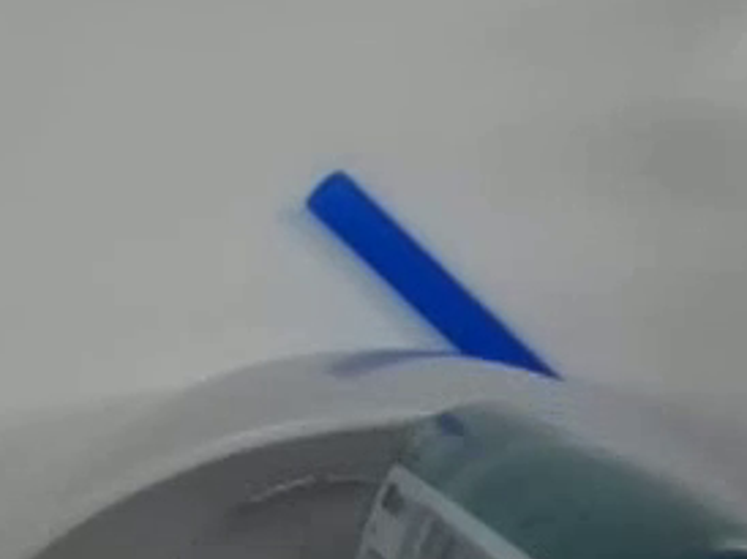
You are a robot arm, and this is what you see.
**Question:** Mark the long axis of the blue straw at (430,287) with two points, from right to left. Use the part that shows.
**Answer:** (543,387) and (316,187)

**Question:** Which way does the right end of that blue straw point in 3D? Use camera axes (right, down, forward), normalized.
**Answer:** (0.72, 0.61, 0.34)

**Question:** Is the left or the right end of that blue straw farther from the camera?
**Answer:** The right end

